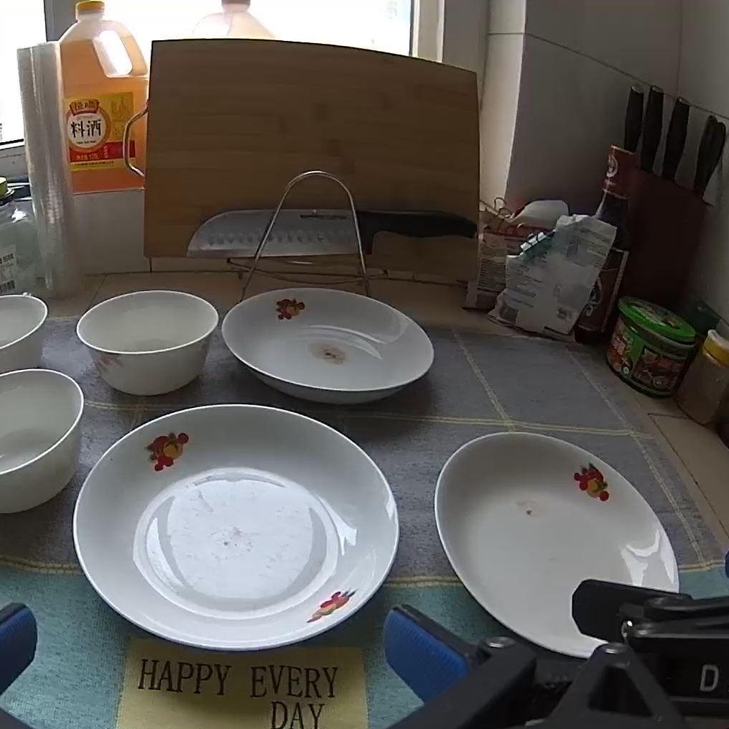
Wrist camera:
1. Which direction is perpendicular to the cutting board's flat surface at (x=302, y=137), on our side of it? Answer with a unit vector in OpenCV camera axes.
x=0.21, y=0.17, z=-0.96
